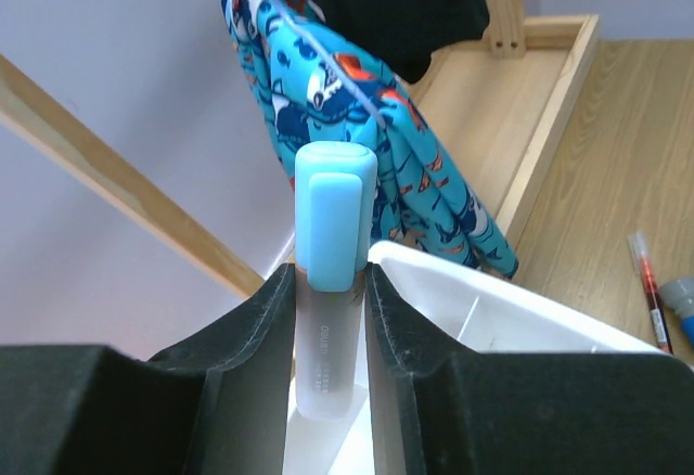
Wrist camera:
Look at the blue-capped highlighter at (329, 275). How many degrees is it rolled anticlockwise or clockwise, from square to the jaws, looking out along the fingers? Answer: clockwise by 4 degrees
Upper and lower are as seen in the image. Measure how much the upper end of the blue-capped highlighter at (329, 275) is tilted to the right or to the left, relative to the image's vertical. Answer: to the right by 3 degrees
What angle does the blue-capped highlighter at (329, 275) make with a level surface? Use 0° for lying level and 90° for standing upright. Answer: 52 degrees
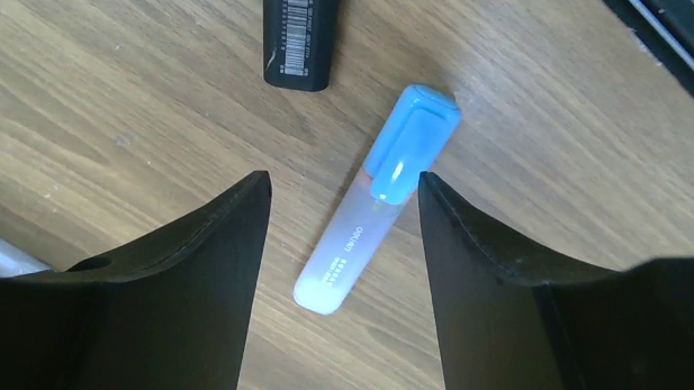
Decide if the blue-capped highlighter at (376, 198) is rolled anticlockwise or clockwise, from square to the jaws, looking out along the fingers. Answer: clockwise
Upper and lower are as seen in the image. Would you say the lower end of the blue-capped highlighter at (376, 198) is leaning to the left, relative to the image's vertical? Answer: yes
